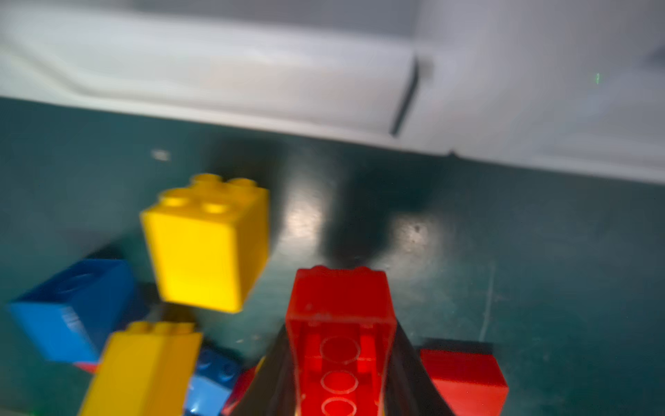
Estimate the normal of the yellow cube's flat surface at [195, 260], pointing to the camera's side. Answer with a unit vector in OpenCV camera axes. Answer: x=-0.09, y=0.41, z=-0.91
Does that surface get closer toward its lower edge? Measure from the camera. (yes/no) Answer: no
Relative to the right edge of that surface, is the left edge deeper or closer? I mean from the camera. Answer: deeper
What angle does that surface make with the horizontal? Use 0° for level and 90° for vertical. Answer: 2 degrees
